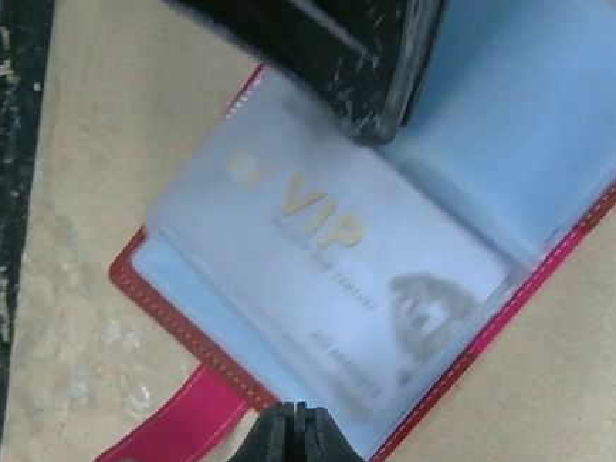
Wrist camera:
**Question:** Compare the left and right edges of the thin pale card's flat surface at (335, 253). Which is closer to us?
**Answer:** The right edge

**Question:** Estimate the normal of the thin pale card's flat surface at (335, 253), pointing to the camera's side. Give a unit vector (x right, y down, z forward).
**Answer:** [-0.24, 0.00, -0.97]

